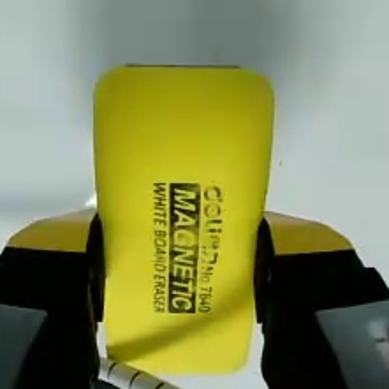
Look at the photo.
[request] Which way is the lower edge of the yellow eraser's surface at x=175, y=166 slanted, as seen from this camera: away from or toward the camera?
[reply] Away
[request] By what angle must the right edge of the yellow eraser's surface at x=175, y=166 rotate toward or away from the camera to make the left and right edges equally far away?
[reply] Turn it toward the camera by 1°
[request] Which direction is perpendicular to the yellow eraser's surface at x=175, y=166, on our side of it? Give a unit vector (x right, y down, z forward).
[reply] [0.07, 0.31, -0.95]
